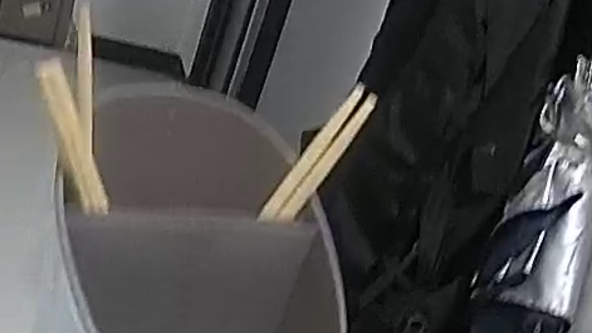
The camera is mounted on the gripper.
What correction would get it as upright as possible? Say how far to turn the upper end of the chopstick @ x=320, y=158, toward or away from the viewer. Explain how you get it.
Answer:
Ends: upper x=370, y=91; lower x=269, y=225
Axis, lower to upper (right, down, forward): x=0.61, y=-0.79, z=-0.10
Up: x=0.34, y=-0.90, z=-0.29
Result: Turn it 11° toward the viewer
